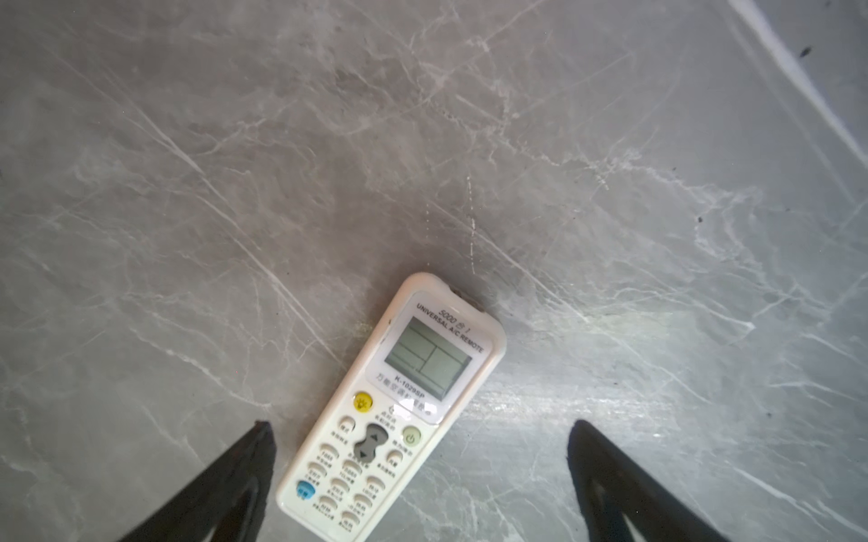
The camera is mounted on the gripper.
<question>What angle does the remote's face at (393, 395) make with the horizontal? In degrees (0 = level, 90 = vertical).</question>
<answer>0°.</answer>
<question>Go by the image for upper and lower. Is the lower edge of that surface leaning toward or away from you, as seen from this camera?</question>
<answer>Away from me.</answer>
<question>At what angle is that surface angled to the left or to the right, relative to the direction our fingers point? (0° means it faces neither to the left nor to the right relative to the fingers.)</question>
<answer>To the left by 6°.</answer>
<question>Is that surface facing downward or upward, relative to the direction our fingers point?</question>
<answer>Upward.</answer>
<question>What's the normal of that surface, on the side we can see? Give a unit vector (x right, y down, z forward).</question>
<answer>x=-0.06, y=0.20, z=-0.98</answer>
